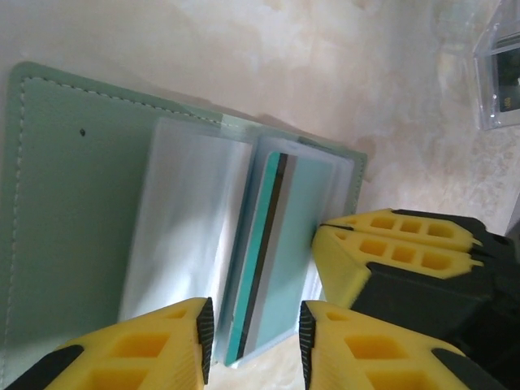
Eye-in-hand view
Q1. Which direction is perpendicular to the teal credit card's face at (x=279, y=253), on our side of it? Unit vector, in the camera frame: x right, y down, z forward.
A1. x=0.74, y=0.25, z=-0.62

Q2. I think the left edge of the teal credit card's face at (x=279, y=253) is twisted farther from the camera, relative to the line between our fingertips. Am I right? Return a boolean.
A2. false

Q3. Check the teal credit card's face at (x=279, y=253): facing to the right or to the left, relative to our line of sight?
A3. to the right

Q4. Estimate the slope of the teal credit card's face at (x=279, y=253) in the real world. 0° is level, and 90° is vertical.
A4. 6 degrees

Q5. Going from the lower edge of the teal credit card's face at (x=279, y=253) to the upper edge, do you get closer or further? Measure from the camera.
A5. closer

